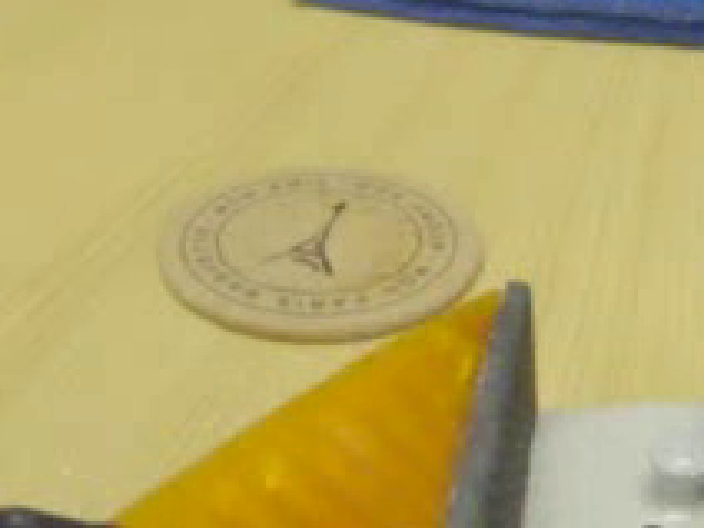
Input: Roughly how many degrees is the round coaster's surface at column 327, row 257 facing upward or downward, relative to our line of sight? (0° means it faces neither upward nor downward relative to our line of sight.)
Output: up by 55 degrees
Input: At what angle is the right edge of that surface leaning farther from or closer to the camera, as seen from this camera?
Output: closer by 7 degrees
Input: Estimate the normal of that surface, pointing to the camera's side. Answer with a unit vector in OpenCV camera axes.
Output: x=-0.06, y=-0.82, z=-0.58
